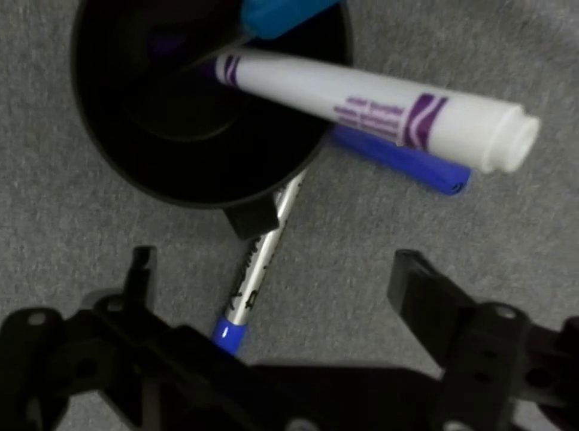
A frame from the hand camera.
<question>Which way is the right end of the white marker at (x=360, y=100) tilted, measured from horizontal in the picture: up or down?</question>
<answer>down</answer>
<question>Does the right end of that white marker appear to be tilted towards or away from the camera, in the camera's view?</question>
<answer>towards the camera</answer>
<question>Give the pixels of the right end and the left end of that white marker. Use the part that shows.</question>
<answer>(x=529, y=151) and (x=217, y=57)</answer>
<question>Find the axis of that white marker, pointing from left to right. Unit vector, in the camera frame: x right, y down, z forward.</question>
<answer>[0.75, 0.43, -0.50]</answer>
